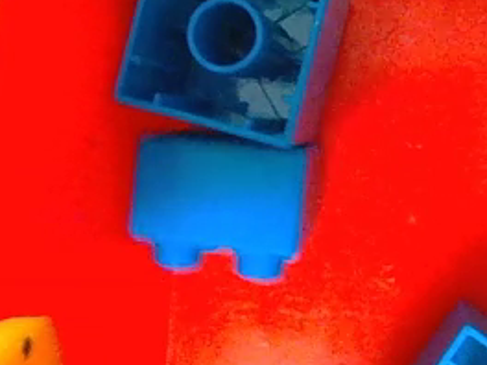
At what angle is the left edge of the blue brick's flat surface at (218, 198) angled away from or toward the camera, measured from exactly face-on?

13 deg away from the camera

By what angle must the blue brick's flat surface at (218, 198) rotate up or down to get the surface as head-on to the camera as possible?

Turn it 9 deg up

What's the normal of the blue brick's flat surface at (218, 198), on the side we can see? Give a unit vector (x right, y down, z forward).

(-0.20, 0.13, -0.97)

